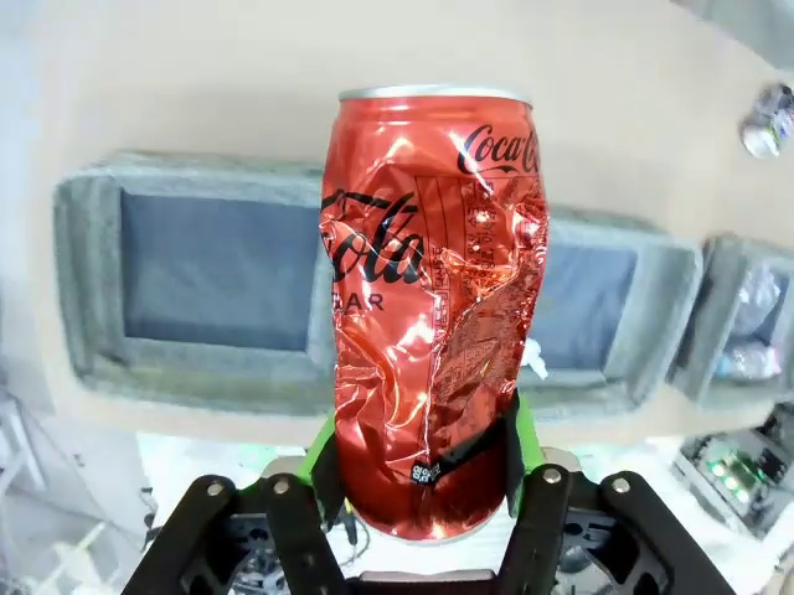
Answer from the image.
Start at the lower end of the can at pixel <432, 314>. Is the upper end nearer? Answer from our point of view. yes
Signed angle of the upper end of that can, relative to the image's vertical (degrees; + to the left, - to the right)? -4
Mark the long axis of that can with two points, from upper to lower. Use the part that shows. <445, 89> and <414, 539>
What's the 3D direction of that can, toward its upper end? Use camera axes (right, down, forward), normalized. x=0.04, y=-0.96, z=-0.26
